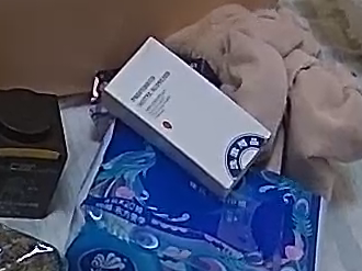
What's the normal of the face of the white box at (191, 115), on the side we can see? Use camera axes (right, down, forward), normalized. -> (0.18, -0.39, -0.90)
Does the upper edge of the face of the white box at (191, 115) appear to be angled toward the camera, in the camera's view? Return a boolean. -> false
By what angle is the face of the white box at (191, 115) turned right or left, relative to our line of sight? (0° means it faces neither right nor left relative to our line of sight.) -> right by 12°
